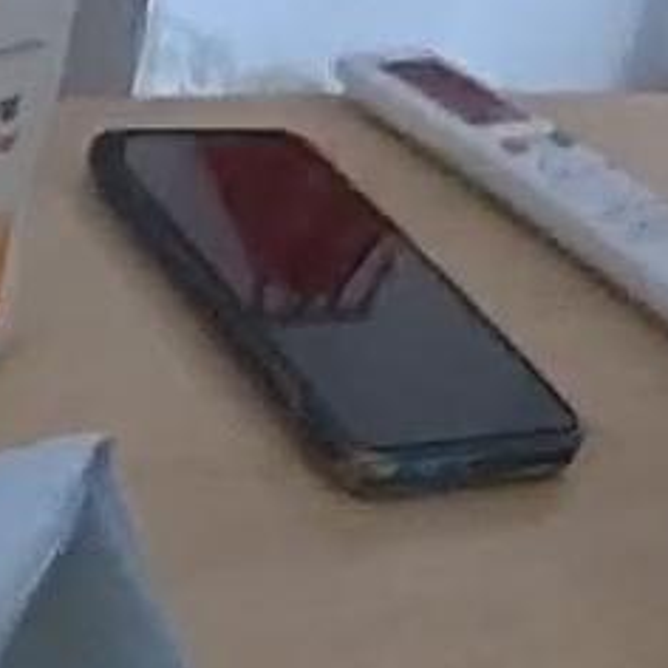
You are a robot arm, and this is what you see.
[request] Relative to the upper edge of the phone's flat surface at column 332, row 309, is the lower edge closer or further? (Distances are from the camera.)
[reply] closer
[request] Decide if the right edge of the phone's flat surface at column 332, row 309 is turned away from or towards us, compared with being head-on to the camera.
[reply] away
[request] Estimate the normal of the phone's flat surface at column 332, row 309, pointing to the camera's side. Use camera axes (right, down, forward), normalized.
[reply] x=0.25, y=-0.83, z=-0.49
